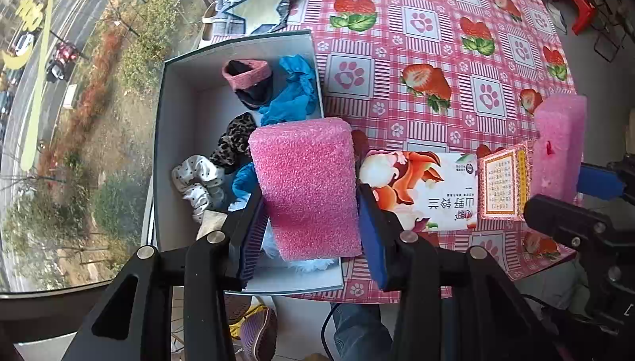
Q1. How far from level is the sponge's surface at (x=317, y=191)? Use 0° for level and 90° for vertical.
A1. 26 degrees

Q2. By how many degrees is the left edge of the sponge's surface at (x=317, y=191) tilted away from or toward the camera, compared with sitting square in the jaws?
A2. 2 degrees away

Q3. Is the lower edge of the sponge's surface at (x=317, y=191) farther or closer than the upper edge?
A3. farther

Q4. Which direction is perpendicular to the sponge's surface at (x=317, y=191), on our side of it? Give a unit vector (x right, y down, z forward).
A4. (0.01, 0.37, -0.93)

